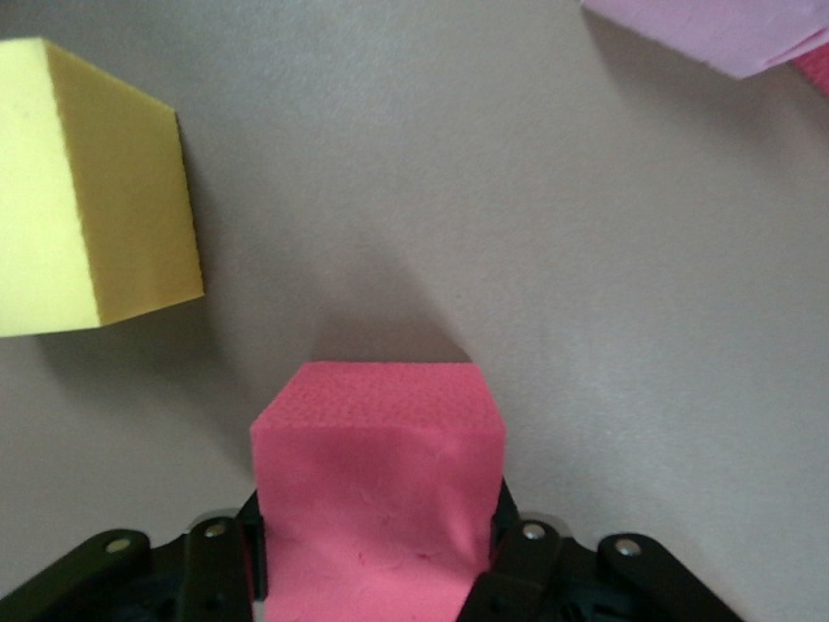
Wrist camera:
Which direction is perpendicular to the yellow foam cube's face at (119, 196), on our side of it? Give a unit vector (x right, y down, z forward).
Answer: x=1.00, y=-0.09, z=0.02
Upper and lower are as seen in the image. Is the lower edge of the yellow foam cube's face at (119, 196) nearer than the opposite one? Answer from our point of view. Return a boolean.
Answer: True
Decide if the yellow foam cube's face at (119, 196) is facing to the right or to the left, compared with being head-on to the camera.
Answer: To the right
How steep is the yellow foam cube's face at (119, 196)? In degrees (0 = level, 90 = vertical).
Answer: 89 degrees
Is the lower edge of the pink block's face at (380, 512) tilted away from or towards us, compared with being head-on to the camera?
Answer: Away from us
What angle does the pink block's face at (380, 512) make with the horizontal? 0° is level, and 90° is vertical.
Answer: 3 degrees
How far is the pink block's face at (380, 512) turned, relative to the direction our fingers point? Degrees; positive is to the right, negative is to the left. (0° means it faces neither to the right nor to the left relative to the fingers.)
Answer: 1
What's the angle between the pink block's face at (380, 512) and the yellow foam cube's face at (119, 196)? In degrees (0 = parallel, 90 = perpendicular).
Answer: 89 degrees
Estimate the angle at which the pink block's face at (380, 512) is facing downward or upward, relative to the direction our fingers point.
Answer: Downward by 8 degrees
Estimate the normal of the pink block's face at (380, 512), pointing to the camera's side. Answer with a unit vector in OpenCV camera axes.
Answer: x=0.02, y=0.21, z=-0.98
